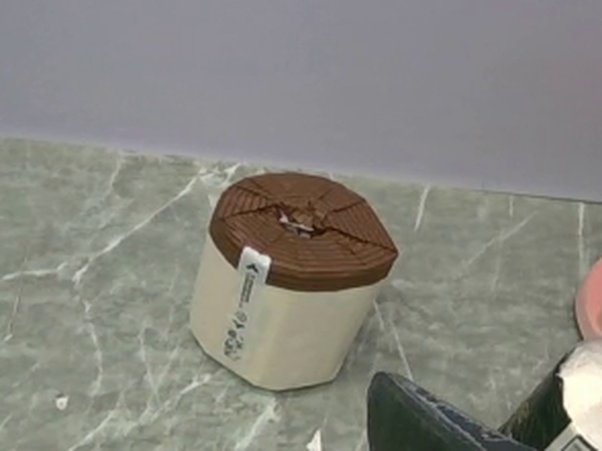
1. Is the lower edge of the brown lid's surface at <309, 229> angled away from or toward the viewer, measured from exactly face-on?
Toward the viewer
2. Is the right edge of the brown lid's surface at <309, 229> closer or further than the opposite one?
Further
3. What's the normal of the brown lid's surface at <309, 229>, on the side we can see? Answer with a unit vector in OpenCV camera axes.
(0.27, -0.73, -0.63)
